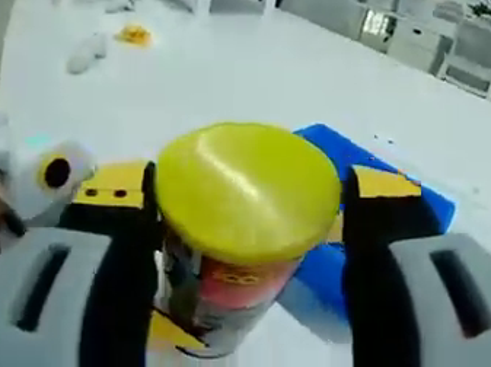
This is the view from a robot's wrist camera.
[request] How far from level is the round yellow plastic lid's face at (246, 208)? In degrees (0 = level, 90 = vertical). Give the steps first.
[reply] Normal (right, down, forward): x=0.15, y=-0.41, z=-0.90
Up: x=0.19, y=-0.69, z=-0.70
Result: 20°
